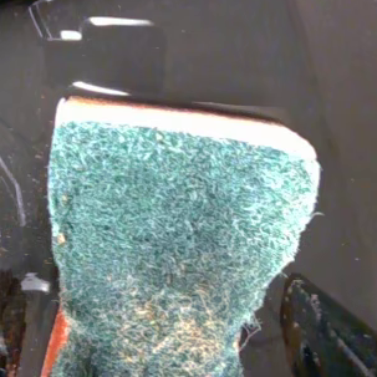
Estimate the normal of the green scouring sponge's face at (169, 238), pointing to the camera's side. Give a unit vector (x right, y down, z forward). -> x=0.10, y=0.27, z=-0.96
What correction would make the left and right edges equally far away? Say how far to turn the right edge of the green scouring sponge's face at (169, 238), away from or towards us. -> turn it towards us by 3 degrees
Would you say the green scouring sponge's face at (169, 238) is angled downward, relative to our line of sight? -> yes
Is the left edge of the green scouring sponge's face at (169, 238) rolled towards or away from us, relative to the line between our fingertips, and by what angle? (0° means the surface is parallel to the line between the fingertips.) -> towards by 1 degree
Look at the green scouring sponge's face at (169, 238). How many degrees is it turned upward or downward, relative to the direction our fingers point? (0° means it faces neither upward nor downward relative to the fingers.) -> up by 15 degrees
